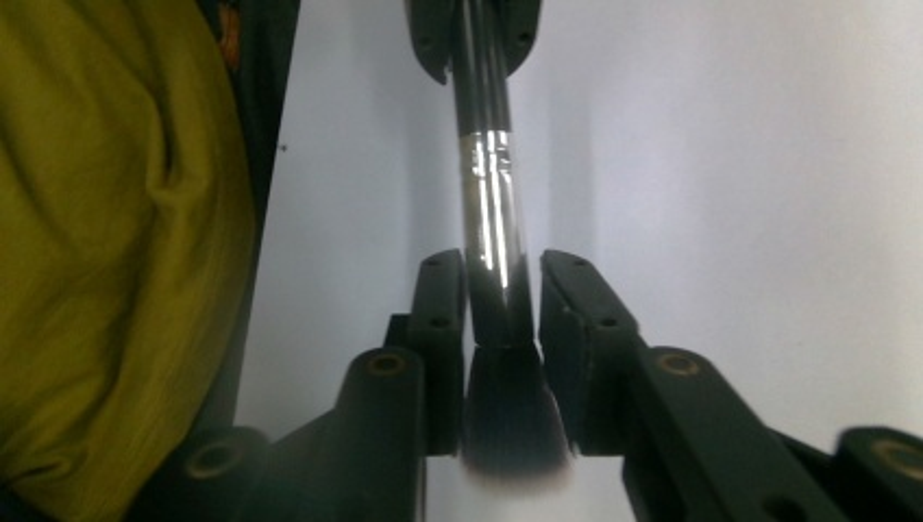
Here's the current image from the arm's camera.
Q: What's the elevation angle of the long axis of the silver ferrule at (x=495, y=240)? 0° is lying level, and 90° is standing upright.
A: 5 degrees
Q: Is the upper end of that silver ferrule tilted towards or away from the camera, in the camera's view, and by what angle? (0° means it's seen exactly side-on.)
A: away by 4 degrees
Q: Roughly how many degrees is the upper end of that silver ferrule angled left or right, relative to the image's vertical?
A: left by 8 degrees
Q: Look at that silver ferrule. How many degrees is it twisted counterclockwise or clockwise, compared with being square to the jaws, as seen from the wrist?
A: counterclockwise by 8 degrees
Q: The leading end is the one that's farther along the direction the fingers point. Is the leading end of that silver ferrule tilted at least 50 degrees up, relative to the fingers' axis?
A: yep
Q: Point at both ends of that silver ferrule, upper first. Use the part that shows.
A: (x=480, y=132) and (x=509, y=346)
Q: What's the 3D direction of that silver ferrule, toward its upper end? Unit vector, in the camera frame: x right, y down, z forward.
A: (-0.13, -0.99, 0.03)
